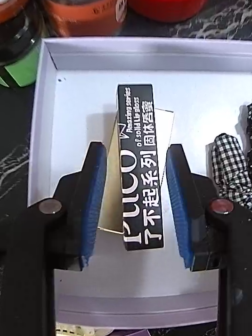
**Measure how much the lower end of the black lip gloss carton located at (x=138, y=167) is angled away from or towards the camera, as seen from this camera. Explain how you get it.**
Ends: lower (x=144, y=250); upper (x=132, y=84)
Axis, upper to lower (right, down, forward): x=0.06, y=0.99, z=-0.08
Result: towards by 5 deg

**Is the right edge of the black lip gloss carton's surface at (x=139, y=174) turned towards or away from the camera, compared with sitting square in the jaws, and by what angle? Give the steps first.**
Normal (right, down, forward): x=0.05, y=-0.08, z=-0.99
Line between the fingertips: x=1.00, y=0.01, z=-0.01
Result: away by 4 deg

